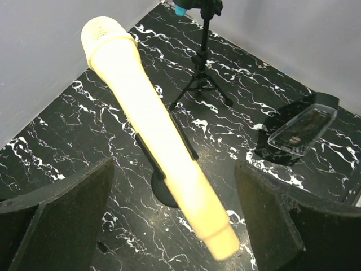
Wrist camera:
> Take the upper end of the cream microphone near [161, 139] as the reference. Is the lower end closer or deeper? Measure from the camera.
Closer.
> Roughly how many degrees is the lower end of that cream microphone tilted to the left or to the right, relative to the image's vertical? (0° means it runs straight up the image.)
30 degrees right.
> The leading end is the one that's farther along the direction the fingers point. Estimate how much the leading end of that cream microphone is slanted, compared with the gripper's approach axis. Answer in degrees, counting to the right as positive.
-35
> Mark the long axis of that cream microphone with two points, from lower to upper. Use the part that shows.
[230, 256] and [91, 19]
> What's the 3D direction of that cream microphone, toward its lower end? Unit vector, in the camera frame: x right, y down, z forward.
[0.51, 0.85, -0.14]
